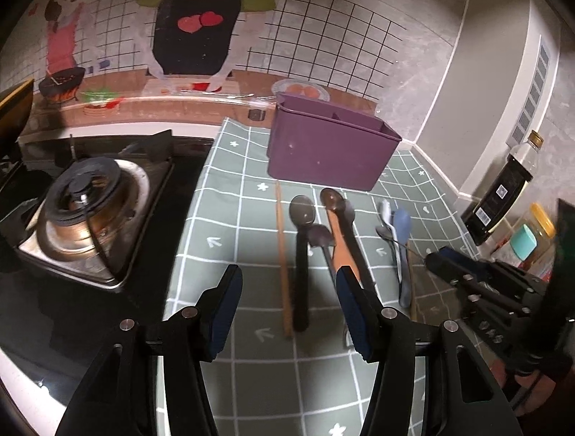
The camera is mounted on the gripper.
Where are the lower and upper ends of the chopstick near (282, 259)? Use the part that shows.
(289, 337) and (276, 180)
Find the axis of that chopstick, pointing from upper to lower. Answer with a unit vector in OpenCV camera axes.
[0.08, 0.72, -0.69]
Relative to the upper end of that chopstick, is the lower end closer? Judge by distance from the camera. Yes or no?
Yes.
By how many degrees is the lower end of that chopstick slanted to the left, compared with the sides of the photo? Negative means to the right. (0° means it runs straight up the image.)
-5
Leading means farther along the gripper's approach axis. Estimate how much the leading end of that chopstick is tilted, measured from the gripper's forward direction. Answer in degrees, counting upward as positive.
29
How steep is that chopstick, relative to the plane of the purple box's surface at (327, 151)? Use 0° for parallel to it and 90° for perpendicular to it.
88°.
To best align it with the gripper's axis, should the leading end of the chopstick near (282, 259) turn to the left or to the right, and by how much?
Turn it to the right by 5°.
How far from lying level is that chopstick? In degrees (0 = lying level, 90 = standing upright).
0°.
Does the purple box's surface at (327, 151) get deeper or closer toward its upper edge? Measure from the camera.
Closer.
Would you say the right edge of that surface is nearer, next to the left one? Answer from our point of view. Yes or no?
No.
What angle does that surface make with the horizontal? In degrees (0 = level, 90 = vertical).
89°.
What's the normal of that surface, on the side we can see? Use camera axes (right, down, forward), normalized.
[0.08, 0.74, -0.67]
